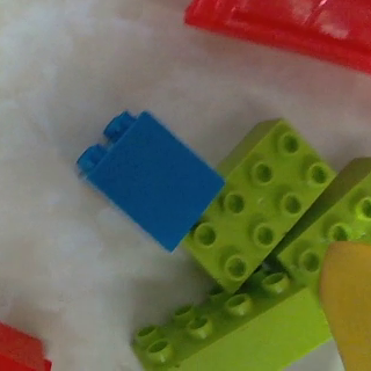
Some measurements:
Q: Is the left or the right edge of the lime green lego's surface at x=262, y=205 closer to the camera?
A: The left edge.
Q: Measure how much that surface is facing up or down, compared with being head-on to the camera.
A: 2 degrees down.
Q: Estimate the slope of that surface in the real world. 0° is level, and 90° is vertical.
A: 2 degrees.
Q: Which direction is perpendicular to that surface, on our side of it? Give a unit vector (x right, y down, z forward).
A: [0.31, -0.01, -0.95]
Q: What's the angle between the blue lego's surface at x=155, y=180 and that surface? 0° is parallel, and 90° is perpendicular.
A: 5 degrees.
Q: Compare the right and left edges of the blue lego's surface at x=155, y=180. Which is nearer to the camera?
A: The left edge.
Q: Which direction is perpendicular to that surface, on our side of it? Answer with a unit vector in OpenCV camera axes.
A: [0.27, 0.07, -0.96]
